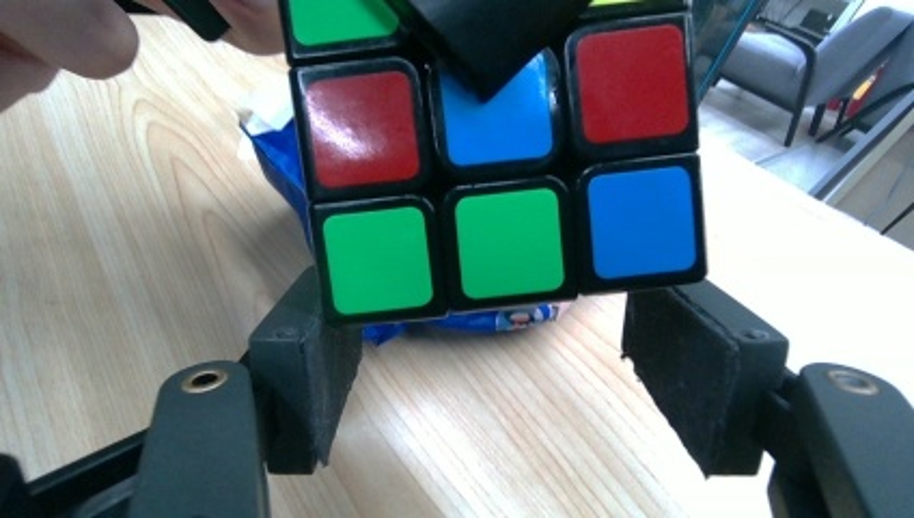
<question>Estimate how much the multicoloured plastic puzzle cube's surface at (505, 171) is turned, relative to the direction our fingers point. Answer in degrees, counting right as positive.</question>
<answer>-1</answer>
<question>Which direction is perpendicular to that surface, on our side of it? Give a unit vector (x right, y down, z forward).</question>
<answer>(-0.01, 0.20, -0.98)</answer>
